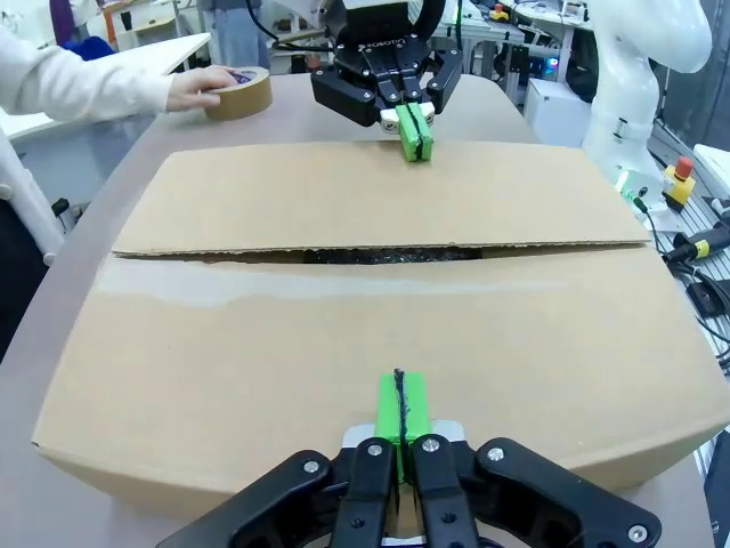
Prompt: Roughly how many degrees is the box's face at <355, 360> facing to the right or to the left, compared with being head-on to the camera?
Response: 1 degree to the left

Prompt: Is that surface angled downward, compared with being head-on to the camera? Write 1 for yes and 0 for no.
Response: 0

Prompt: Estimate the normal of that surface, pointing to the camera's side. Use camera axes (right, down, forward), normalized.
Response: [0.00, -0.73, -0.69]

